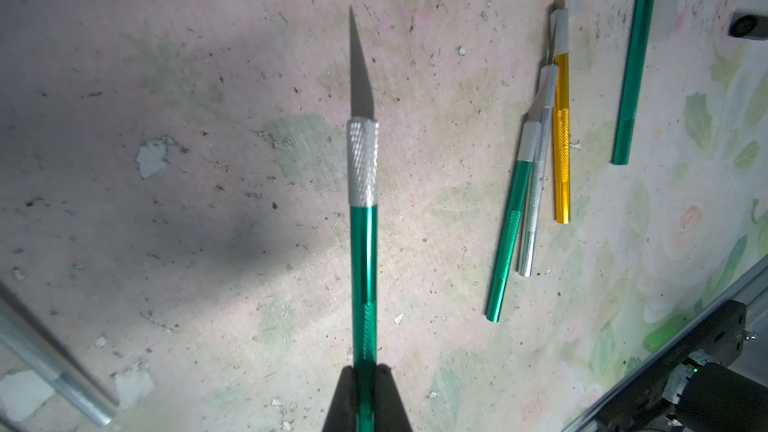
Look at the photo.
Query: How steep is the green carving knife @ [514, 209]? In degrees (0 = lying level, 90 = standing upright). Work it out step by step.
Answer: Ends: lower [490, 321]; upper [540, 88]
Axis, upper to lower (right, down, forward): [-0.13, 0.97, 0.21]
Up: [0.38, 0.23, -0.89]
Result: 0 deg
